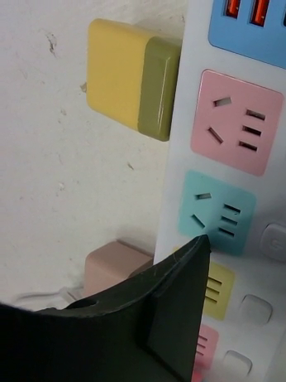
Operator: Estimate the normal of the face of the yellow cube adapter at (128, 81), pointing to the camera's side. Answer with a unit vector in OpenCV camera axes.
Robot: [-0.63, 0.38, -0.68]
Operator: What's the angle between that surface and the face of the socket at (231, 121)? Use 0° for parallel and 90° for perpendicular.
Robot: 4 deg
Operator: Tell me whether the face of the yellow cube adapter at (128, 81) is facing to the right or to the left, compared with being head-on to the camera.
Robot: left
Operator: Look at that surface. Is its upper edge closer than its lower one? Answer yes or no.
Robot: yes
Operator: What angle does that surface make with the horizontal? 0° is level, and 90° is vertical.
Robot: 4 deg
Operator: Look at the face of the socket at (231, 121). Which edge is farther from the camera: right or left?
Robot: left
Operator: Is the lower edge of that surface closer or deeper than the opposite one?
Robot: deeper
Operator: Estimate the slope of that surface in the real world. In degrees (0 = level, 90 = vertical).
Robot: 1 deg
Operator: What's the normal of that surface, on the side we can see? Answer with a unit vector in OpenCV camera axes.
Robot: [-0.58, 0.35, -0.73]
